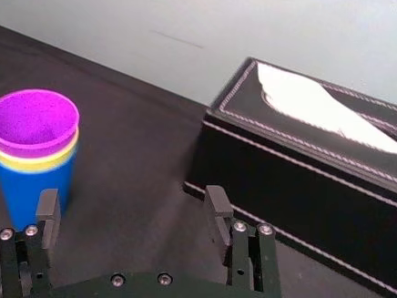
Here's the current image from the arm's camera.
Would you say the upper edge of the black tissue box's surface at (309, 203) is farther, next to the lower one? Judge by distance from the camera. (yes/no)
no
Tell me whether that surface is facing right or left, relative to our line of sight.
left
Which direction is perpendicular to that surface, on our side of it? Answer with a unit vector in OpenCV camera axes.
x=-0.39, y=0.56, z=-0.73
